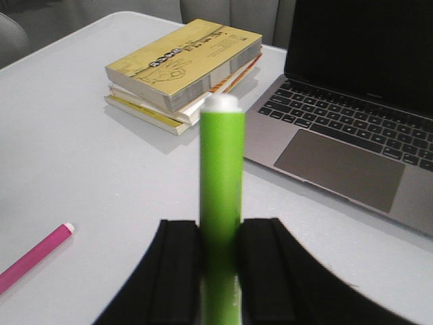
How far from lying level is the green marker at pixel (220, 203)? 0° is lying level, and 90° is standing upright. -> 58°
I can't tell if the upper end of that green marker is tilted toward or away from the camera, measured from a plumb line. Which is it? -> away from the camera
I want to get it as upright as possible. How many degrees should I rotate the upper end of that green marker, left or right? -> turn it 7° left
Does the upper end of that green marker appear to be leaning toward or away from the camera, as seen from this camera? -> toward the camera
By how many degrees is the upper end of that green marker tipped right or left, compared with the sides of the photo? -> 0°
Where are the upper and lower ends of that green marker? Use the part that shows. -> (221, 94) and (219, 324)
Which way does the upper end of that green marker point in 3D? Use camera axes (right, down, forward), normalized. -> [0.01, -0.97, -0.26]
